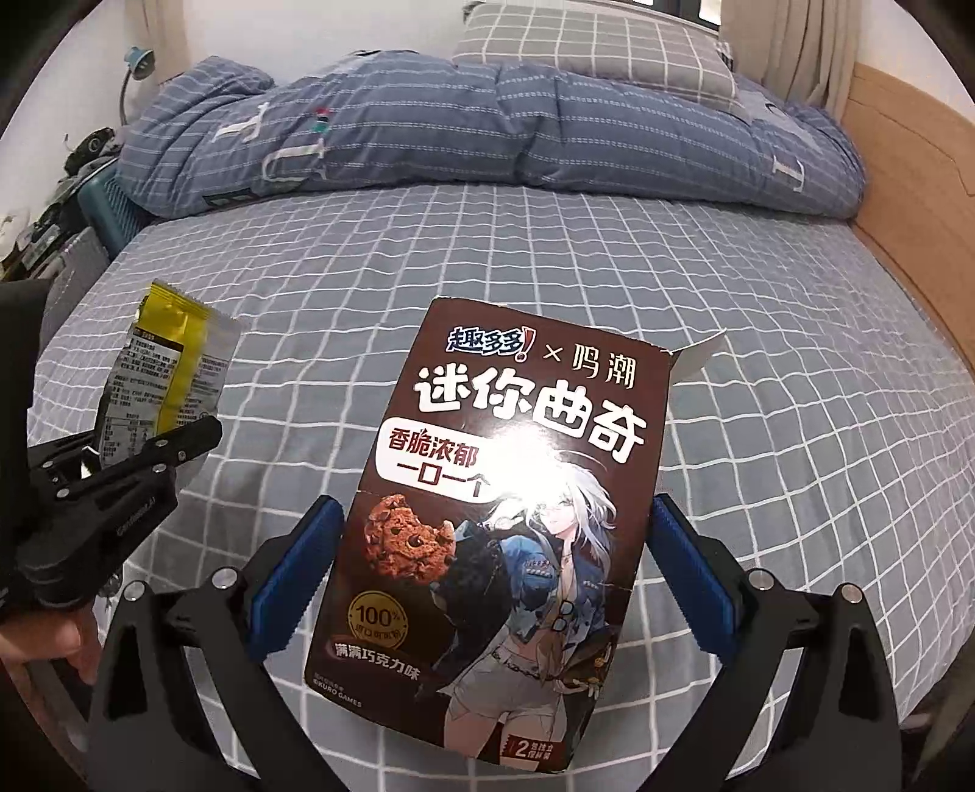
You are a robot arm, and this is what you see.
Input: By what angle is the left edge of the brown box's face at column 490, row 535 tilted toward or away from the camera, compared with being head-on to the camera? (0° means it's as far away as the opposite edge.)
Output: 1° away from the camera.
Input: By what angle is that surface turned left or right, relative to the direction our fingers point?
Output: 1° left.
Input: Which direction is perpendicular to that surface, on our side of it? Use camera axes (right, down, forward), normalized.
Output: x=-0.03, y=-0.40, z=-0.92
